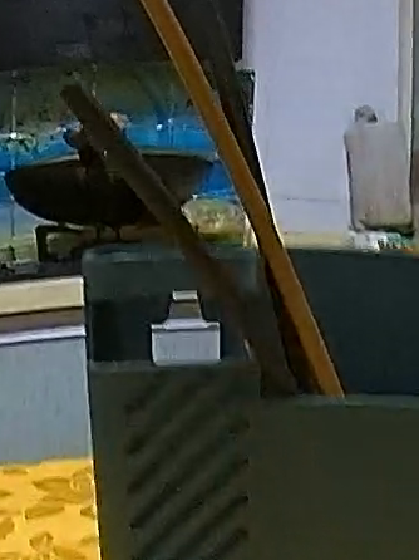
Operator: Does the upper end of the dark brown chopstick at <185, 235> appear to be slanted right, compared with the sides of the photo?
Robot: Nope.
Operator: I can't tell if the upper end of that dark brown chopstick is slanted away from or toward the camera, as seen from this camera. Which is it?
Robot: Toward.
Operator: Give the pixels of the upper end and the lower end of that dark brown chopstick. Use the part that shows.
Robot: <64, 88> and <298, 391>
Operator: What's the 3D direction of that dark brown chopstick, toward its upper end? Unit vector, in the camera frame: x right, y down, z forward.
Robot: x=-0.52, y=-0.74, z=-0.43
